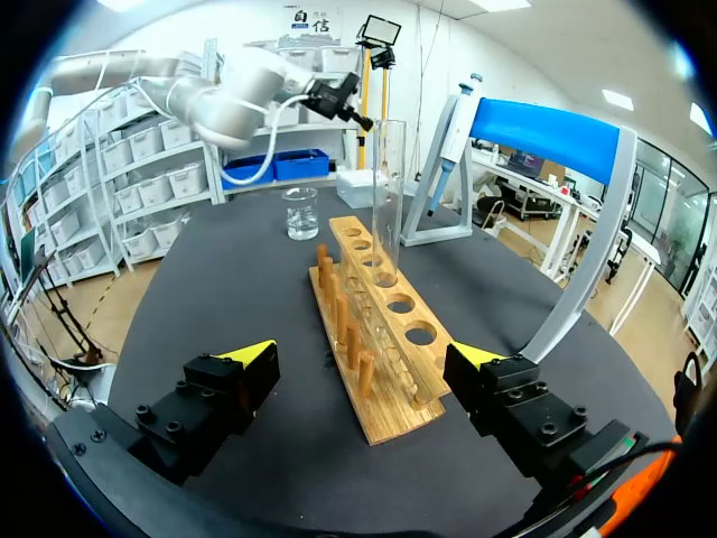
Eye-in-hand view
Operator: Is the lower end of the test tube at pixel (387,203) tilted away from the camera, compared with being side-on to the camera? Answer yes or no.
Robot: Yes
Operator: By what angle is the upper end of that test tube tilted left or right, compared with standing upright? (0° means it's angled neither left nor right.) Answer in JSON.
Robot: {"direction": "left", "degrees": 2}
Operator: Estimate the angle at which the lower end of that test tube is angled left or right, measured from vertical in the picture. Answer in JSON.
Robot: {"direction": "left", "degrees": 2}
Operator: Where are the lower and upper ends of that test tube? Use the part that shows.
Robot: (383,287) and (388,120)
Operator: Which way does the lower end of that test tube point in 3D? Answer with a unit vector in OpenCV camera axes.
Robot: [0.02, 0.82, 0.58]
